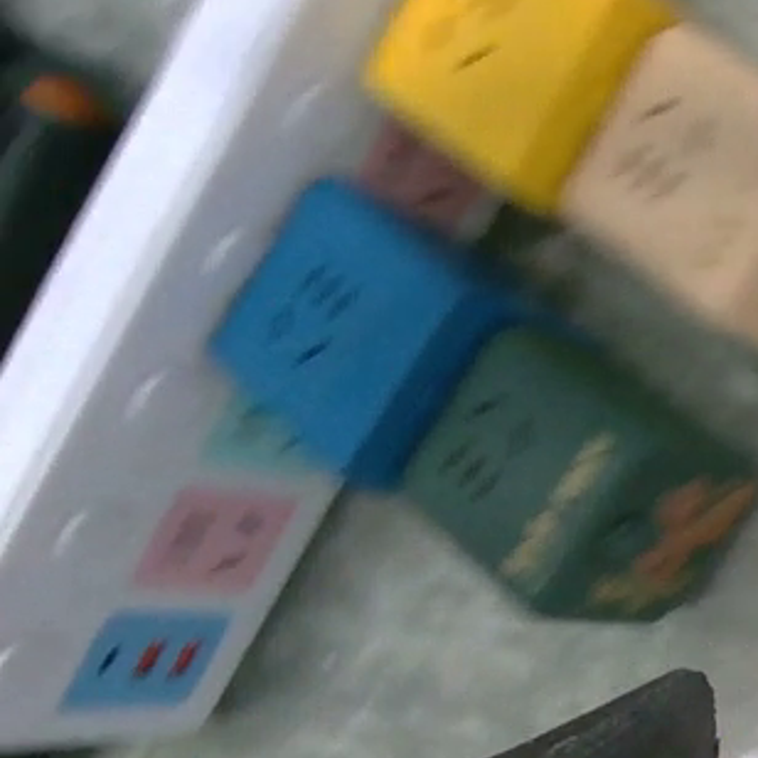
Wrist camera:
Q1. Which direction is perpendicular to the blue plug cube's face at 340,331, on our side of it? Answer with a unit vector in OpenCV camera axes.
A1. [-0.71, -0.22, -0.67]

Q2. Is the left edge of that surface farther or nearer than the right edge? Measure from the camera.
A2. farther

